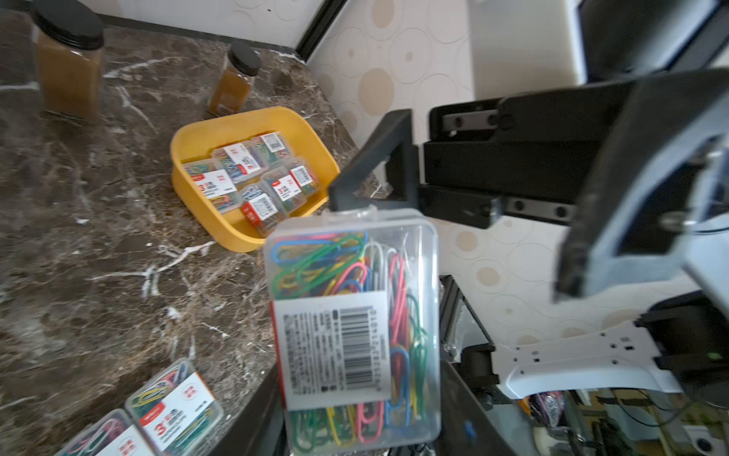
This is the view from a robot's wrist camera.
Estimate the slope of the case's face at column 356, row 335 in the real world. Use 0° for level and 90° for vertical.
53 degrees
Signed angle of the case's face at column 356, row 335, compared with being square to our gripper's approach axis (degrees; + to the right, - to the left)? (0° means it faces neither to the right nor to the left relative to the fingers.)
3
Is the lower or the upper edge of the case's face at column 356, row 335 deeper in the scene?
lower
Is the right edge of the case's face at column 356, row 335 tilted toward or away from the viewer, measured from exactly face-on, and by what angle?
away by 2 degrees
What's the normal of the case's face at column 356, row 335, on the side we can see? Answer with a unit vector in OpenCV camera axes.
[0.05, 0.09, -0.99]
